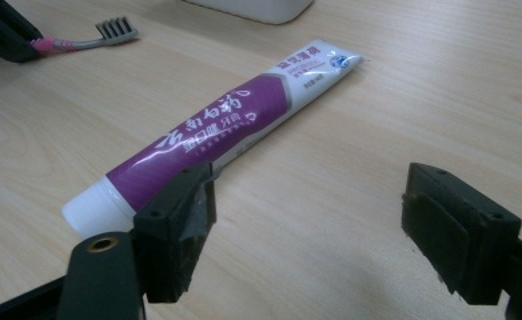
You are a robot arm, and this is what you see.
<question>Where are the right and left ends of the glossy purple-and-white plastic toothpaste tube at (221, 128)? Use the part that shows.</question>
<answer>(355, 45) and (69, 223)</answer>
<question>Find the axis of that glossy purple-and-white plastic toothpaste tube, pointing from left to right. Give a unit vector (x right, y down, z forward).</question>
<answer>[0.75, -0.55, 0.36]</answer>
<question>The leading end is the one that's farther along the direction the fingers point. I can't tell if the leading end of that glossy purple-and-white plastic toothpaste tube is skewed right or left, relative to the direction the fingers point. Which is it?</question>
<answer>right</answer>
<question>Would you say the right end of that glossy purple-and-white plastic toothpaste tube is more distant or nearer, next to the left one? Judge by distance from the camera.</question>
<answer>more distant</answer>
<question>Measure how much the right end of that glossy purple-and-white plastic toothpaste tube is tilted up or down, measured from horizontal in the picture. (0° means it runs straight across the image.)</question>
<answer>32 deg up</answer>
